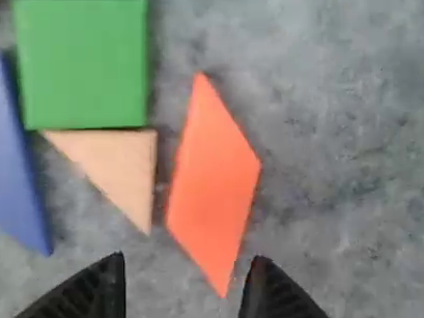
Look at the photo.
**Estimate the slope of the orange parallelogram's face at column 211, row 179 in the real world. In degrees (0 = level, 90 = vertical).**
5 degrees

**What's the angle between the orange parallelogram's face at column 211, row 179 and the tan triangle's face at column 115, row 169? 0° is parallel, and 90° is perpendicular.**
3 degrees

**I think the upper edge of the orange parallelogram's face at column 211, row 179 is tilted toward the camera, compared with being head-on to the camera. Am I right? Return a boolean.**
True

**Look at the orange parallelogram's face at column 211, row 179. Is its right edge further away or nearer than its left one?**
Further away

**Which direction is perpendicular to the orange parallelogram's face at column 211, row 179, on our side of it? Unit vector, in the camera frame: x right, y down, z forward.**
(0.20, 0.26, -0.94)

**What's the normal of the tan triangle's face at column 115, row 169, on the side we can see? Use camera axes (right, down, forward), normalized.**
(0.17, 0.30, -0.94)

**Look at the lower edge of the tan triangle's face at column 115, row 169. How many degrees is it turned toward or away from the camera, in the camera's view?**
Away by 18 degrees

